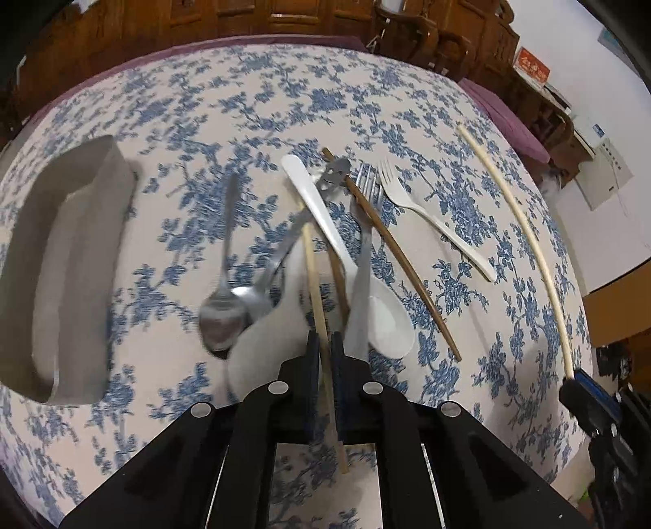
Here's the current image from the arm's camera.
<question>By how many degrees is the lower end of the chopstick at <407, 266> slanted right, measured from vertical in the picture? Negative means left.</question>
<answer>32</answer>
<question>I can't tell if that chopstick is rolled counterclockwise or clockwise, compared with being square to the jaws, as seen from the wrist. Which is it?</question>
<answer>counterclockwise</answer>
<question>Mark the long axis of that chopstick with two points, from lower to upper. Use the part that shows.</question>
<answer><460, 361> and <344, 177></answer>
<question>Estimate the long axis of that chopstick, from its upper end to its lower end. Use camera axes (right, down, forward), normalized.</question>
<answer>(0.50, 0.83, -0.24)</answer>
